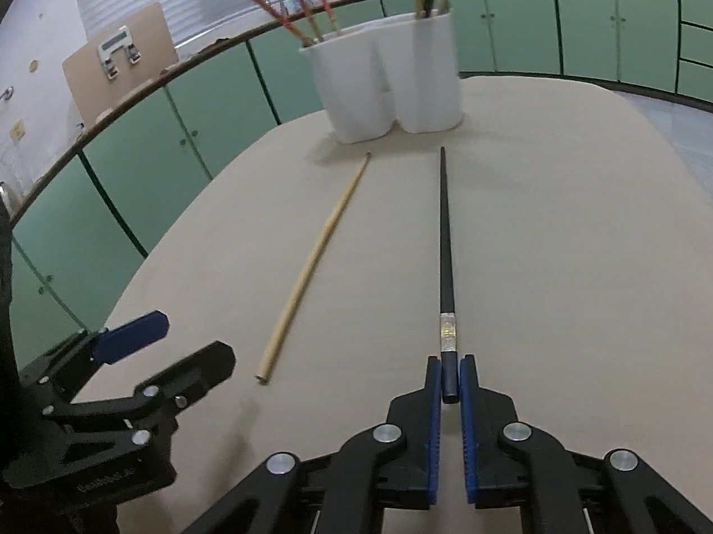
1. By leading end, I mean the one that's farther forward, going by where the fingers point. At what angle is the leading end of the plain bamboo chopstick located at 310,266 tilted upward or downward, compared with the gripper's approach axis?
up by 33 deg
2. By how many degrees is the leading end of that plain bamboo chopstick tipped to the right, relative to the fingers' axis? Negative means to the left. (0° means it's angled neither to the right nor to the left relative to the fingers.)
7
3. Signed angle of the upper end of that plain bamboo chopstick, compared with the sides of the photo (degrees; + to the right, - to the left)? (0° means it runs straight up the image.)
26
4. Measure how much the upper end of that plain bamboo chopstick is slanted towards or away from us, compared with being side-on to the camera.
away by 43 deg
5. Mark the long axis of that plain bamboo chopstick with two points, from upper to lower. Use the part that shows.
371,153 and 260,383
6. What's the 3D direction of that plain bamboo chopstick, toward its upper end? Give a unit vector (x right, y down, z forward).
[0.27, -0.72, 0.64]
